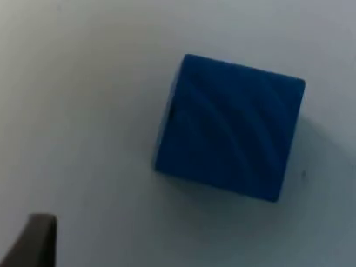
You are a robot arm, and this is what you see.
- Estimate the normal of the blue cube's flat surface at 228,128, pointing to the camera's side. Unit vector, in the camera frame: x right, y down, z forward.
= (0.08, -0.05, -1.00)
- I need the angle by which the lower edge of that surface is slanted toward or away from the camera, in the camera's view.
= 4 degrees toward
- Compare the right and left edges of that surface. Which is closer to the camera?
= left
